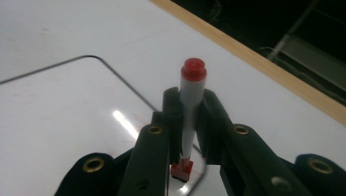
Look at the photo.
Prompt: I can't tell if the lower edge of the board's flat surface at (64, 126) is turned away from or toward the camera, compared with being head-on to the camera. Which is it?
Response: Toward the camera.

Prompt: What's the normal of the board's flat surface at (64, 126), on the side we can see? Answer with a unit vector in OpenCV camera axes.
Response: (0.22, -0.65, -0.73)

